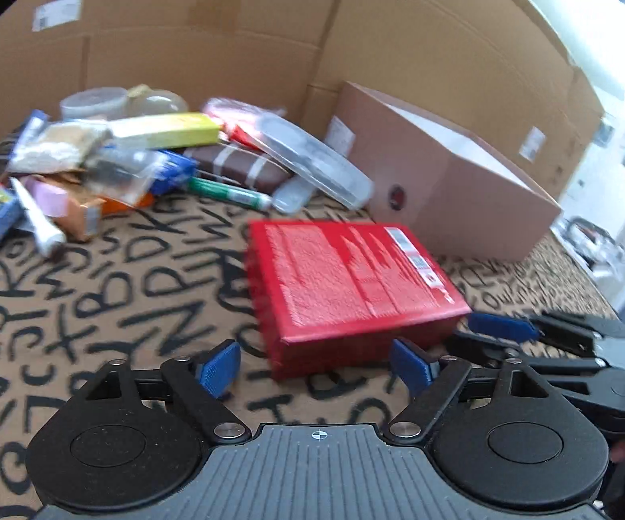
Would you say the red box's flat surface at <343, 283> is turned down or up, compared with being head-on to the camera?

Up.

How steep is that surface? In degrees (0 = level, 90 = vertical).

4°.

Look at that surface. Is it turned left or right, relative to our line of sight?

Right.

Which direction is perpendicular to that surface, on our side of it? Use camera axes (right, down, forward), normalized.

[0.23, -0.73, -0.65]

